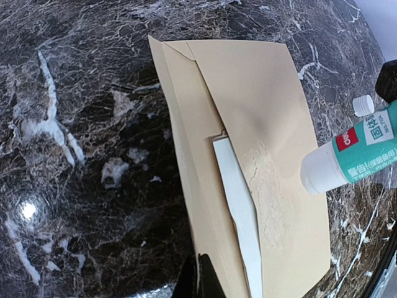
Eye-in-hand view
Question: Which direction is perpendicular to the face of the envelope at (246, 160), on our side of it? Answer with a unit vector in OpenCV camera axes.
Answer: [0.41, -0.12, -0.90]

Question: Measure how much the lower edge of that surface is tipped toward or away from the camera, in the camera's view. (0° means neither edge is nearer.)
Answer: Toward the camera by 6 degrees

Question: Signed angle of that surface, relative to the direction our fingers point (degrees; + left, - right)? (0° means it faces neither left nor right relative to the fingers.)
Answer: -27

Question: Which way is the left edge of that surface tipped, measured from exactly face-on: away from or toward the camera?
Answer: Toward the camera

